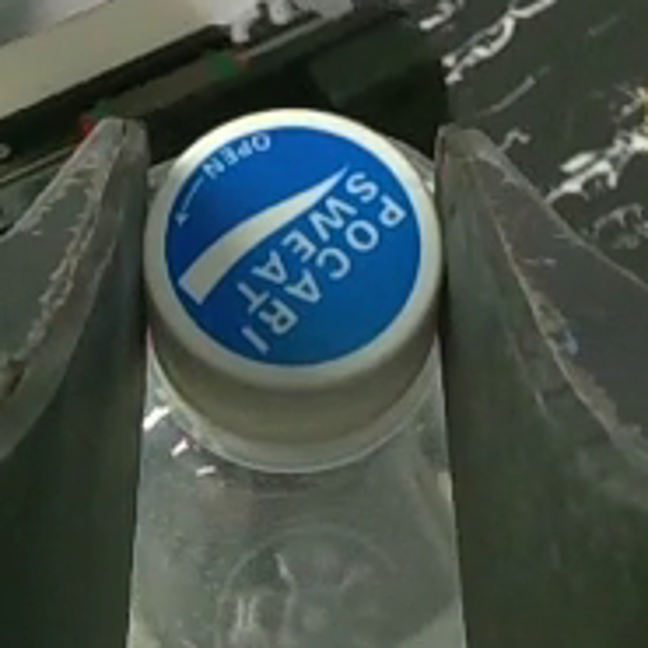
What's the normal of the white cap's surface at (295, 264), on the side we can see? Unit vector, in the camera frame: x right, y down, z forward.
x=0.04, y=-0.25, z=-0.97

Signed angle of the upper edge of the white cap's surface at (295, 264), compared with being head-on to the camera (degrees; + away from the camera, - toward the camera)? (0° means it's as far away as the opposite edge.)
17

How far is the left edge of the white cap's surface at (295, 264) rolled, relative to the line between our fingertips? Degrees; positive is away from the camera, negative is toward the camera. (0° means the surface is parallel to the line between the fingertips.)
-3

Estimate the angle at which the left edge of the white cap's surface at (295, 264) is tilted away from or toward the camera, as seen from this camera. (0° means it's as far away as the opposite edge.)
1° toward.

